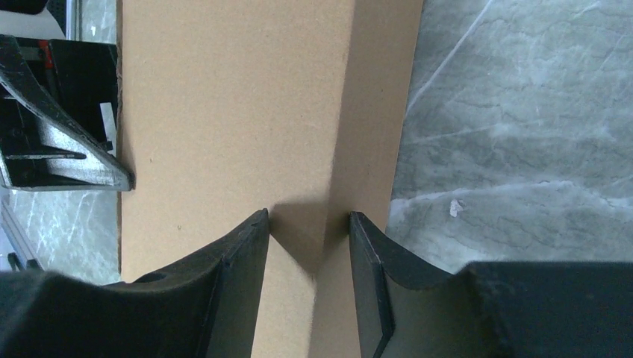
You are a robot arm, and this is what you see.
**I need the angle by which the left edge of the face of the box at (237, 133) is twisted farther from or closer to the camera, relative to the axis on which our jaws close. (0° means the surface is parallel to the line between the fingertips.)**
34 deg farther.

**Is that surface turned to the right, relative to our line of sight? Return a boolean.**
False

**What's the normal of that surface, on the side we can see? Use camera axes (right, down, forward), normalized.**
[-0.58, 0.07, -0.81]

